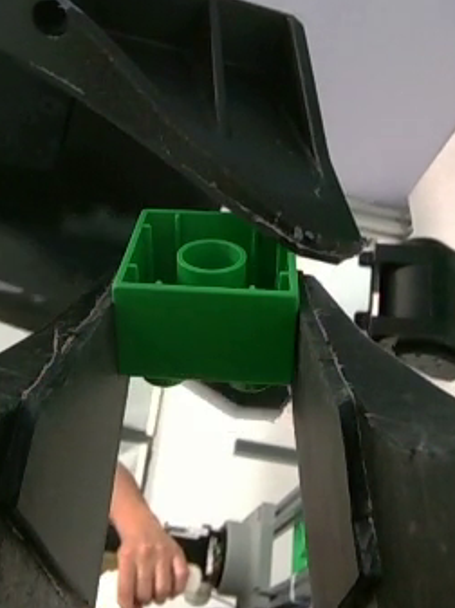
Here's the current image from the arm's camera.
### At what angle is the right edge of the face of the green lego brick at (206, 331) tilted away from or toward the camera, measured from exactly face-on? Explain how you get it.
Normal (right, down, forward): (-0.07, 0.59, -0.81)
Result: Toward by 7 deg.

